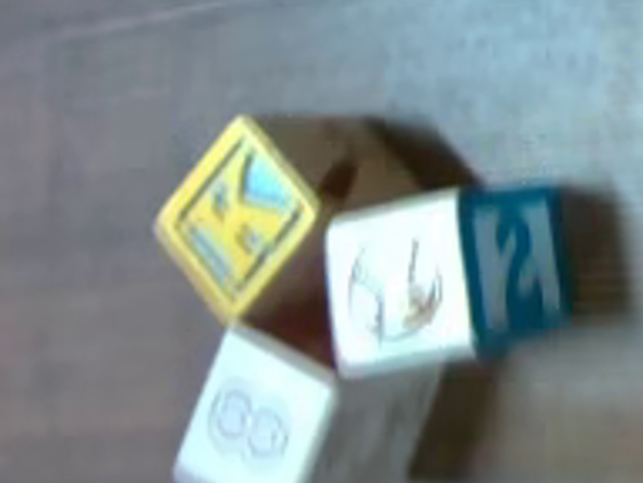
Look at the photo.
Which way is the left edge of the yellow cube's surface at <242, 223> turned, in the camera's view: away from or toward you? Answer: away
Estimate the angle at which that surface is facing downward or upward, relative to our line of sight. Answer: down by 3 degrees
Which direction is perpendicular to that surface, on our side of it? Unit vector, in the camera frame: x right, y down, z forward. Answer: (-0.71, 0.05, -0.70)
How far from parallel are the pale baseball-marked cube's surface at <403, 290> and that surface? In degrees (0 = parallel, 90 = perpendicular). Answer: 3 degrees
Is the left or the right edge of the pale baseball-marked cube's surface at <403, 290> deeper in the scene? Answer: left
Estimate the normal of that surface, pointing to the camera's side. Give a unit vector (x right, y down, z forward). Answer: (-0.69, 0.11, -0.71)
